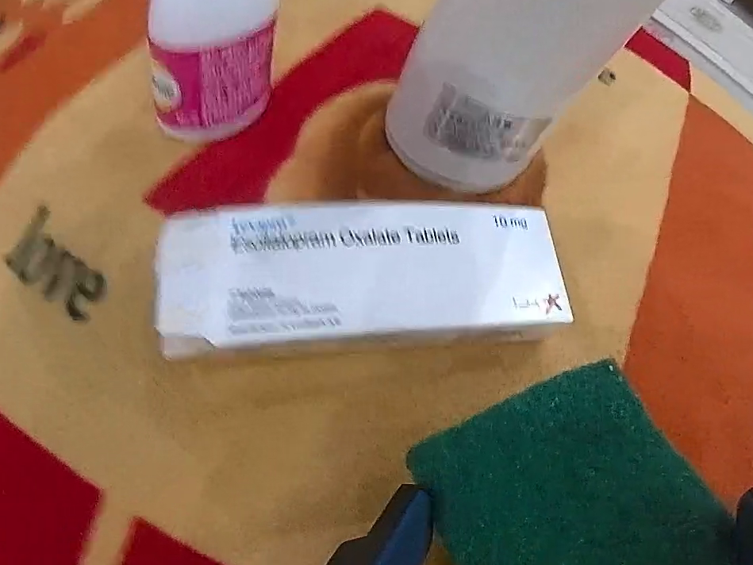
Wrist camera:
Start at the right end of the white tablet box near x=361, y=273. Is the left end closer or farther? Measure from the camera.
closer
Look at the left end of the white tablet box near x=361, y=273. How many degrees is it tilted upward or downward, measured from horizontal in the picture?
3° down
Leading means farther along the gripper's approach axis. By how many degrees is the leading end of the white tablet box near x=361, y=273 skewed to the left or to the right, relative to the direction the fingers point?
54° right
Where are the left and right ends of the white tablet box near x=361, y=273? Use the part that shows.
x=153, y=291 and x=575, y=270
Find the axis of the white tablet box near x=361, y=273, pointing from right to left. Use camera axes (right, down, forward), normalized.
x=-0.98, y=0.03, z=-0.22
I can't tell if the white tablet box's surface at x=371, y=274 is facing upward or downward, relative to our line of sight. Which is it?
up
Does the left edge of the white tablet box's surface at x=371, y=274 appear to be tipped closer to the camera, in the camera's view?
yep
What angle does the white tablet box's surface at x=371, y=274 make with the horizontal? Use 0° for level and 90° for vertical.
3°
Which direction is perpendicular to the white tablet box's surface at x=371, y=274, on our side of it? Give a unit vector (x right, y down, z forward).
x=0.18, y=-0.45, z=-0.88
